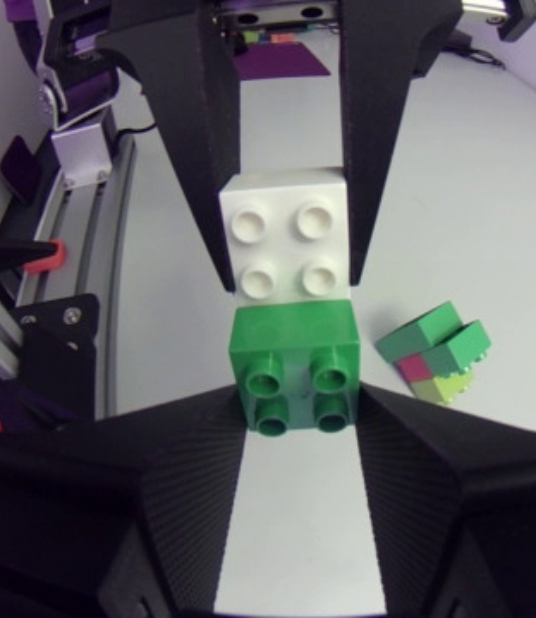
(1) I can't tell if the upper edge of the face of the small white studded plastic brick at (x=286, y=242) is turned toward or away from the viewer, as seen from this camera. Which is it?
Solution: Toward.
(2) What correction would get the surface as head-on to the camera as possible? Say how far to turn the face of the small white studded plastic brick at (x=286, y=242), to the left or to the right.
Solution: Turn it right by 5 degrees.
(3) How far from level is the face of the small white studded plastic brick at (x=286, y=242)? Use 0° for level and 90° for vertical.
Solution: 62 degrees.
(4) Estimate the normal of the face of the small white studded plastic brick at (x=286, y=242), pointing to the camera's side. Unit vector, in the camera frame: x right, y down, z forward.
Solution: [-0.12, 0.44, -0.89]
